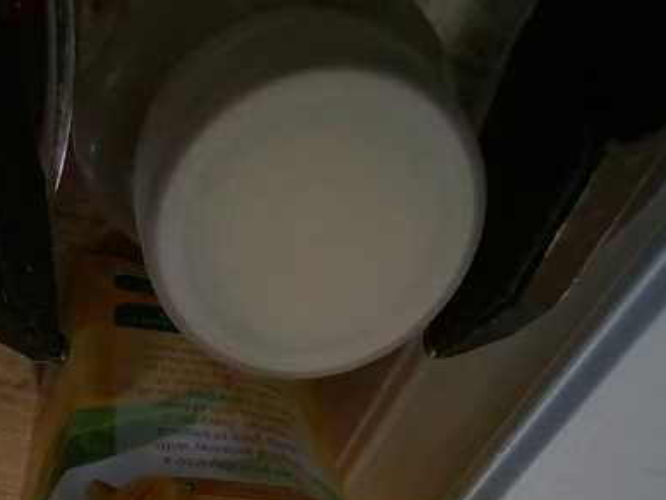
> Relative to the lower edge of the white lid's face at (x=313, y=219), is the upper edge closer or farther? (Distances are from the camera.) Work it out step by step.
Normal (right, down, forward): [0.27, 0.41, -0.87]
Result: Closer.
